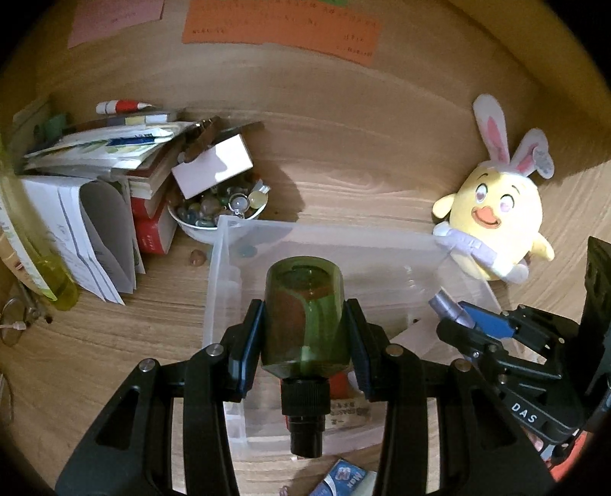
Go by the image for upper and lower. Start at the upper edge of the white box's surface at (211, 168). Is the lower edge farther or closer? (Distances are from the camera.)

farther

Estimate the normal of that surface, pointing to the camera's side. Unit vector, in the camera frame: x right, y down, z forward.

[0.24, 0.49, -0.84]

